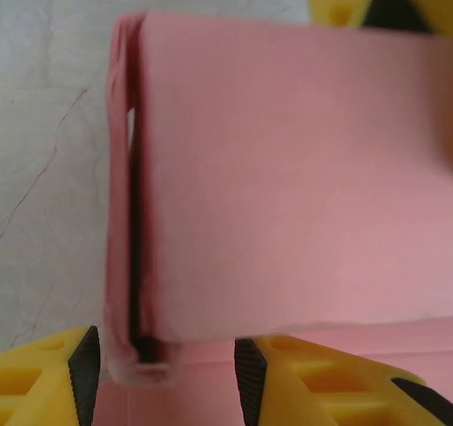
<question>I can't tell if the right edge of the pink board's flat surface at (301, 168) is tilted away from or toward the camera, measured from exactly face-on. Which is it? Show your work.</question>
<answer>Normal (right, down, forward): (0.30, -0.16, -0.94)
Result: Away from the camera</answer>
